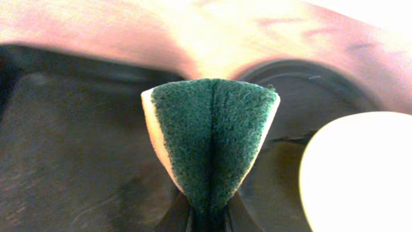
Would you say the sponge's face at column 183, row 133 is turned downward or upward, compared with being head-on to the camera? up
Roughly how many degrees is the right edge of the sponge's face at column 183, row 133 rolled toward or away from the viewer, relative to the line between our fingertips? toward by 2°
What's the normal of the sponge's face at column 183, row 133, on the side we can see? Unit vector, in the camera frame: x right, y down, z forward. x=-0.04, y=-0.37, z=-0.93
